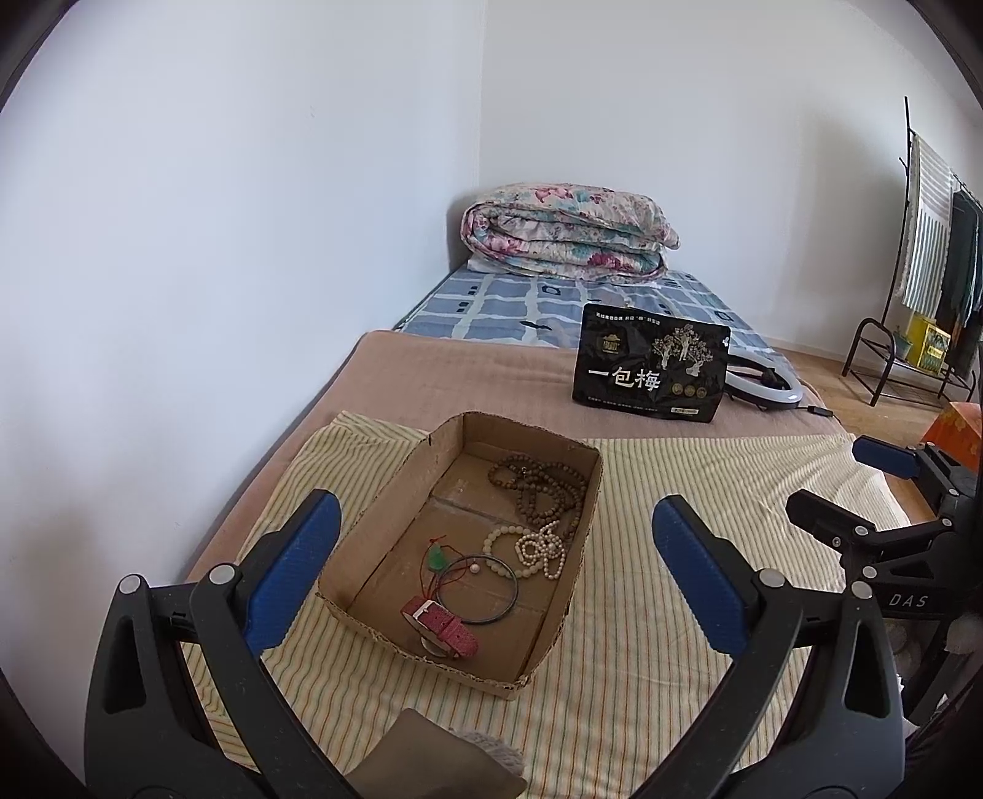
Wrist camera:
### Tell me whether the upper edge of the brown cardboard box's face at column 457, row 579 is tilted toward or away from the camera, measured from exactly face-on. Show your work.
Normal (right, down, forward): x=0.04, y=-0.82, z=-0.58
Result: Away

